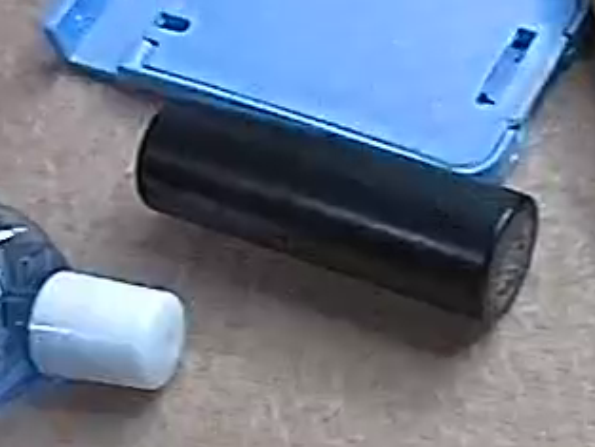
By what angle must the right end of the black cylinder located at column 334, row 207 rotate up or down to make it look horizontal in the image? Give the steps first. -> Ends: right column 527, row 277; left column 139, row 141
Result: turn it up by 19°
